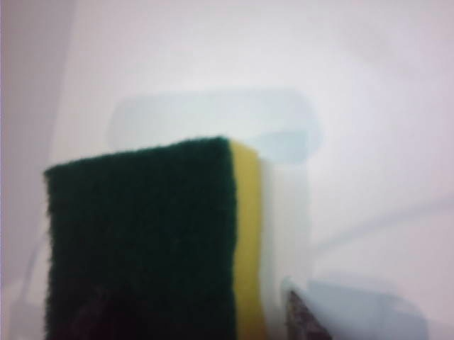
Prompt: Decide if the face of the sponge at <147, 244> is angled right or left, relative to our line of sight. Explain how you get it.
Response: Normal (right, down, forward): (-0.36, -0.18, -0.91)
Result: Left

